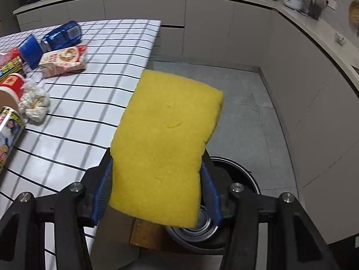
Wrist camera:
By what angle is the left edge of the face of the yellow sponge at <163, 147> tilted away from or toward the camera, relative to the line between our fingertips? away from the camera by 1°
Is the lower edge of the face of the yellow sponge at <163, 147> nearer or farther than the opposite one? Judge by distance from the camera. nearer
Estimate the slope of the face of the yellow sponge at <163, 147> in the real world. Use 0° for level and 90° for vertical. 13°
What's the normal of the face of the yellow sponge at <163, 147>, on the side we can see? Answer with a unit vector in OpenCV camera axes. (0.10, -0.37, -0.92)
